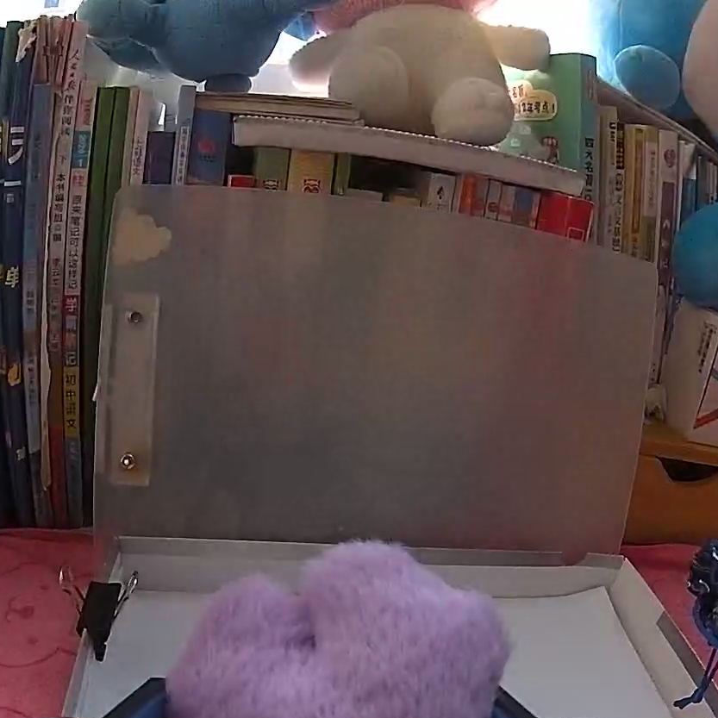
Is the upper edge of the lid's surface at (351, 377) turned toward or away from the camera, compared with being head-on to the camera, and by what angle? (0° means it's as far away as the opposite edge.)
3 degrees toward the camera
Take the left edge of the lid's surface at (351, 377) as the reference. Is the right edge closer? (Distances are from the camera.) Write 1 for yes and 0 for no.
0
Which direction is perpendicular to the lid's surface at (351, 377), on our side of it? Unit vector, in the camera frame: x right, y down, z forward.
x=0.19, y=0.02, z=-0.98
